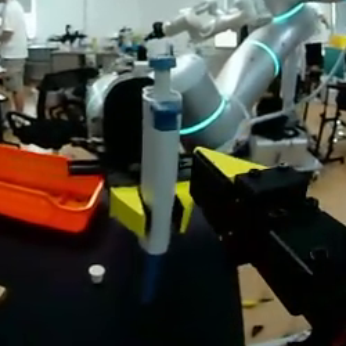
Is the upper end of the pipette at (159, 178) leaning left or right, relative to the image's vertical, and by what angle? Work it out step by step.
Ends: upper (159, 53); lower (150, 301)
Result: Right by 2 degrees

